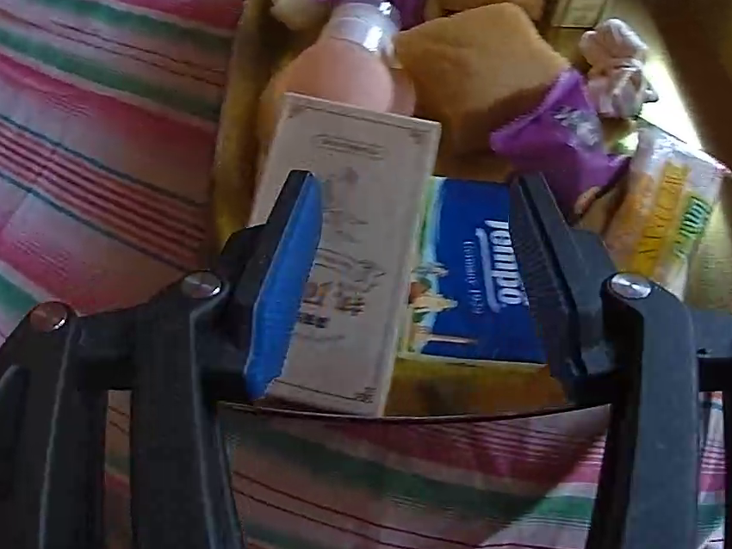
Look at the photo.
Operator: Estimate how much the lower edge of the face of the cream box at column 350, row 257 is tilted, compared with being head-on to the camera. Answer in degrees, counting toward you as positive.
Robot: 6
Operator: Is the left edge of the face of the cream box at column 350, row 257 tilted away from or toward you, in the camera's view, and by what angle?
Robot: 5° away
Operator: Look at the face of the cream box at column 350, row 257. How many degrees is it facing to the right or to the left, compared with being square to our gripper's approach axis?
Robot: 2° right
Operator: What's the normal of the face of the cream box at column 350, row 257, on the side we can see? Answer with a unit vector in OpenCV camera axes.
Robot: x=-0.05, y=-0.07, z=-1.00
